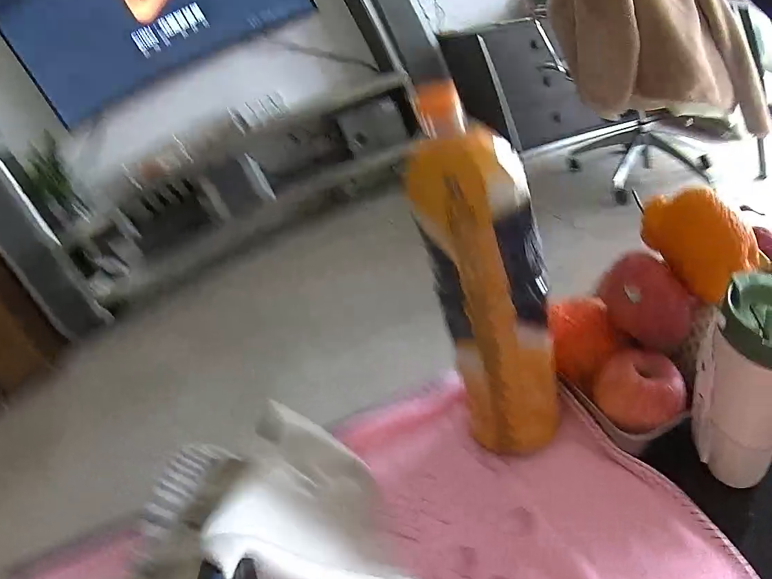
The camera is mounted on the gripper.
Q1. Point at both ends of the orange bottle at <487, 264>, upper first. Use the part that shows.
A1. <435, 81> and <513, 454>

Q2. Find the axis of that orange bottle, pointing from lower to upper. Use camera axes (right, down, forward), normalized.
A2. (-0.26, -0.87, -0.42)

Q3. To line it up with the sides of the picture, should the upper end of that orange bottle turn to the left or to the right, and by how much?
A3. turn it right by 12 degrees

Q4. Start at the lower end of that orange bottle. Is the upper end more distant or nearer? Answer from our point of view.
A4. nearer

